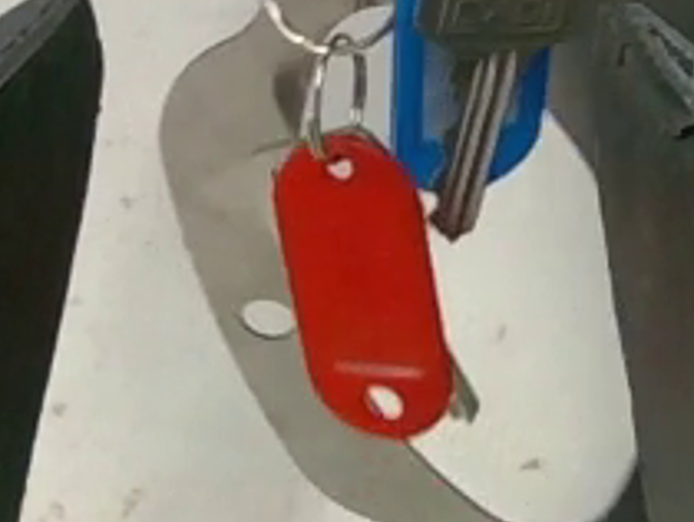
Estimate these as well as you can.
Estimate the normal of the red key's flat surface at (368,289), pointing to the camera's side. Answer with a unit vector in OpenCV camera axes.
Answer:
(-0.26, 0.60, -0.75)
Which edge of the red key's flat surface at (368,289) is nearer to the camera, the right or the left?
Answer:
right
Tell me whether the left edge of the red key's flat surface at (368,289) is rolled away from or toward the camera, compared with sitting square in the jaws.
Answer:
away
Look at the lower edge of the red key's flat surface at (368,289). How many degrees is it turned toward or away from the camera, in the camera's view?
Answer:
away by 40°
